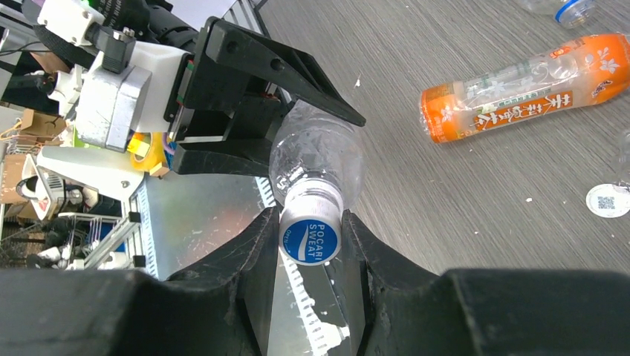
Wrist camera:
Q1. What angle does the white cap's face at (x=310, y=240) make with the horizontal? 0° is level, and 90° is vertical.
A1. 47 degrees

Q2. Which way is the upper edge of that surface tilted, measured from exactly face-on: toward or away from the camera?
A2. Toward

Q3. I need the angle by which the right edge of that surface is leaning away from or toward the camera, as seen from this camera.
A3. 0 degrees

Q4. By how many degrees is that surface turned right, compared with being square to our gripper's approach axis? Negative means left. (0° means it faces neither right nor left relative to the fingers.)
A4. 1

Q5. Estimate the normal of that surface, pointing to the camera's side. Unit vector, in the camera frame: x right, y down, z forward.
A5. (0.01, 0.32, -0.95)

